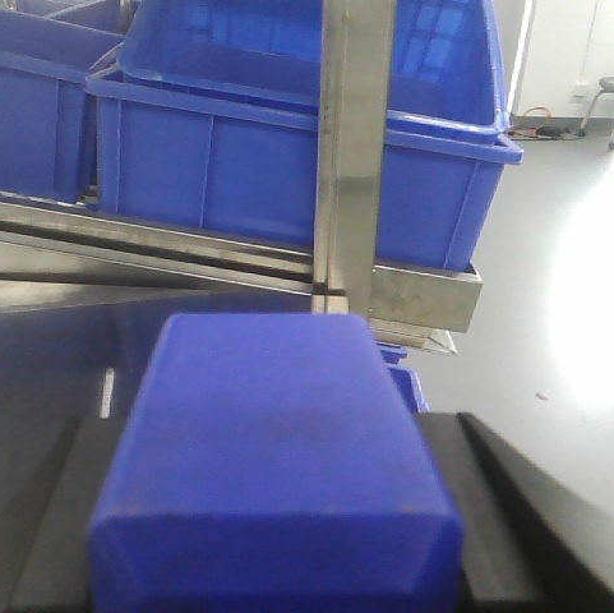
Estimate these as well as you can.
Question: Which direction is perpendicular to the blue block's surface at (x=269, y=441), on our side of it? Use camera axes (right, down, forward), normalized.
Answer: [-0.01, -0.91, -0.42]

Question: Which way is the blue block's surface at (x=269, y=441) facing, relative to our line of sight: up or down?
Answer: Up

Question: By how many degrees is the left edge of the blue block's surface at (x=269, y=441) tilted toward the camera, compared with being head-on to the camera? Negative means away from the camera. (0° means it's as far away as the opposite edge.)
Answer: -3

